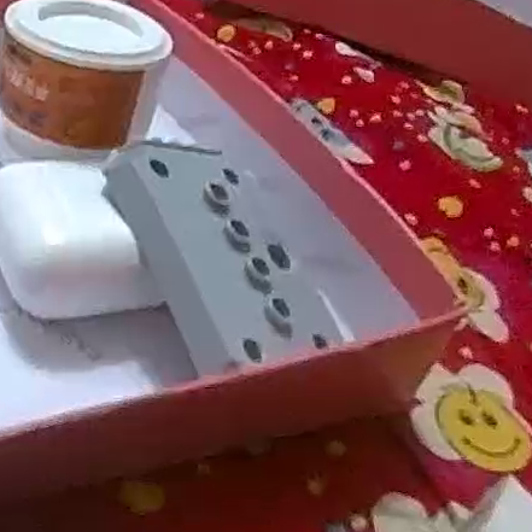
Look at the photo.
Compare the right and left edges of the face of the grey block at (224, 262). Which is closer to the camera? The left edge
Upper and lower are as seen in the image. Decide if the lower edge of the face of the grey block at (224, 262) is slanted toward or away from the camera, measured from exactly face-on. Toward the camera
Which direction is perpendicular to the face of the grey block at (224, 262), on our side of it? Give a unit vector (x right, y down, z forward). x=0.61, y=-0.58, z=-0.55
